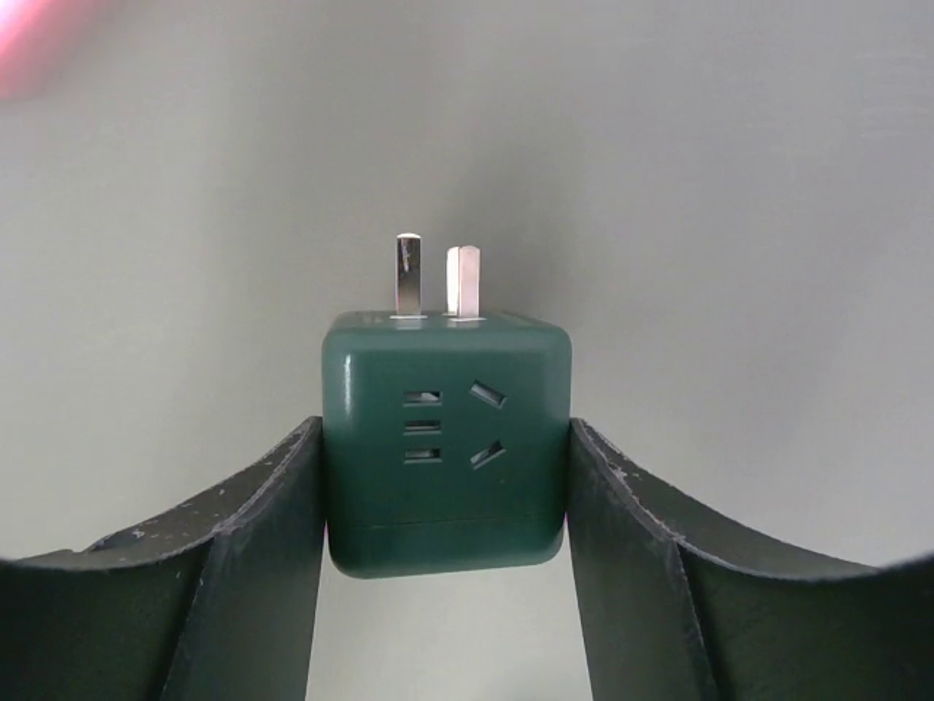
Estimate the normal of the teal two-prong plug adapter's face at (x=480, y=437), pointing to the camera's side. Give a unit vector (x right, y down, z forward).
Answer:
(0.16, 0.11, -0.98)
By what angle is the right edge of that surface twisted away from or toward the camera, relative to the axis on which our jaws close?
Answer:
Away by 8°
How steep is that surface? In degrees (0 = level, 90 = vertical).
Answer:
9°
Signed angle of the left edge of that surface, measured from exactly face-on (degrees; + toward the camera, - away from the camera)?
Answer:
11
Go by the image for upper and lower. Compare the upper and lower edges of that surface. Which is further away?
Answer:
Lower
